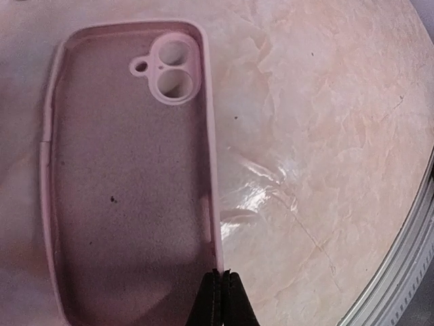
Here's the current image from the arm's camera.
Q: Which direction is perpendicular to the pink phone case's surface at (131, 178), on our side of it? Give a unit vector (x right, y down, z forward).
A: x=0.28, y=-0.02, z=-0.96
